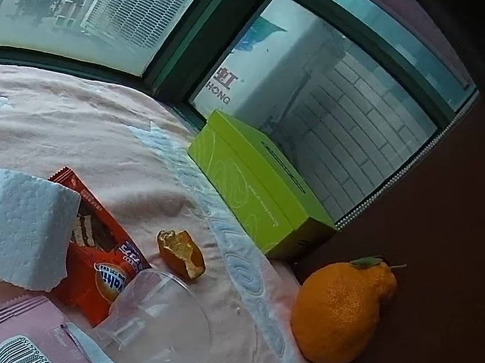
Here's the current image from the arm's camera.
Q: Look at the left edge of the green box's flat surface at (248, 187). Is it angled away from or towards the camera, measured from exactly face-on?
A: away from the camera
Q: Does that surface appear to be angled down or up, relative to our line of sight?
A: up
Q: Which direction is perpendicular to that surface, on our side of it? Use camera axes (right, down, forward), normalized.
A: (-0.52, -0.18, -0.83)
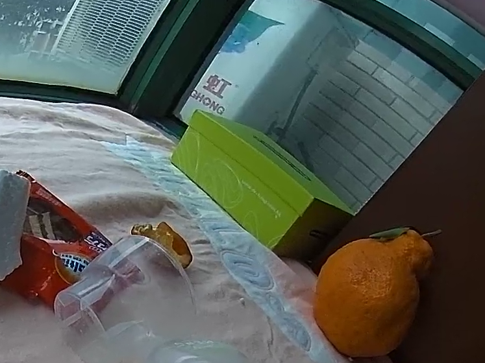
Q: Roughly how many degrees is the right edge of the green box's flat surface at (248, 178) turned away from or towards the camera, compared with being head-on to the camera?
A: towards the camera by 35 degrees
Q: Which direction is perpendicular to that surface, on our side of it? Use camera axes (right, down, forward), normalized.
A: (-0.58, -0.18, -0.79)
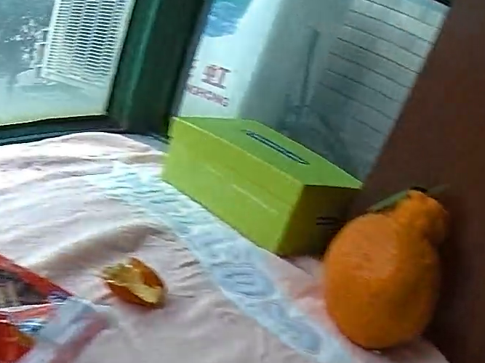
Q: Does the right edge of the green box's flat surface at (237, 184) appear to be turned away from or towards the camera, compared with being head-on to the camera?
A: towards the camera
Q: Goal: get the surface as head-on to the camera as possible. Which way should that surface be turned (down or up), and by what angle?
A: 0 degrees
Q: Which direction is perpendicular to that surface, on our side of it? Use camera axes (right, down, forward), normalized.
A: (-0.70, 0.00, -0.72)
